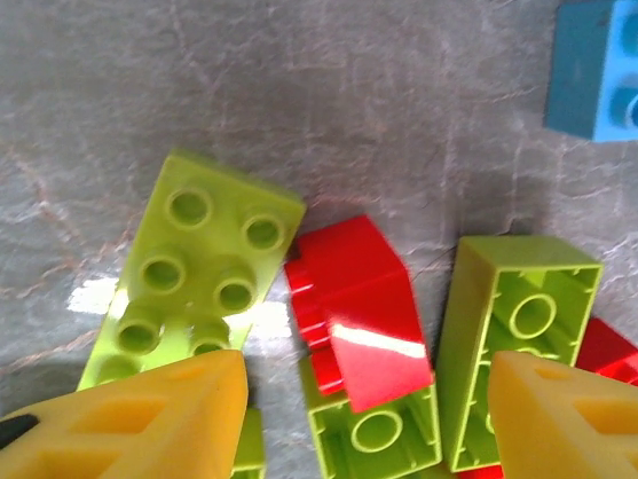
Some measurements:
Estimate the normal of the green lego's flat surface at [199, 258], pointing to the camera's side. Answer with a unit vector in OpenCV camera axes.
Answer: (0.16, 0.36, -0.92)
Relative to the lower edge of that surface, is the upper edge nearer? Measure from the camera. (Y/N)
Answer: Y
